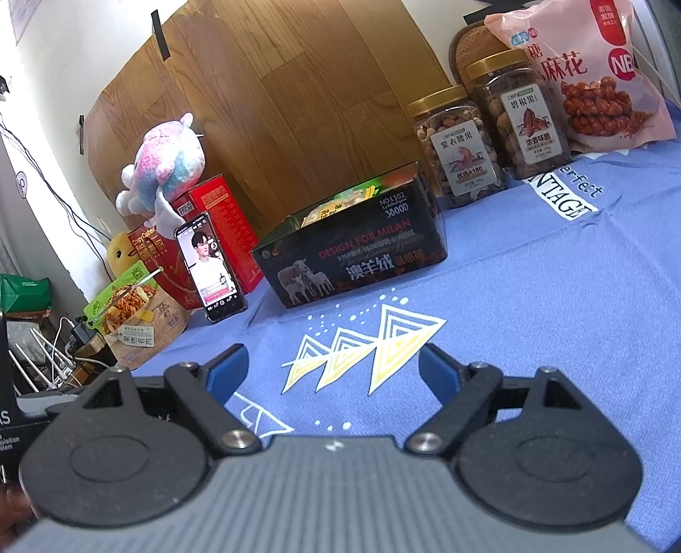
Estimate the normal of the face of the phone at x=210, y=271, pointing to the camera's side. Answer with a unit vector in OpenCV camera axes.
[-0.16, 0.13, -0.98]
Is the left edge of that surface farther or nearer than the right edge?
farther
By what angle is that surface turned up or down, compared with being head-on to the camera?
8° down
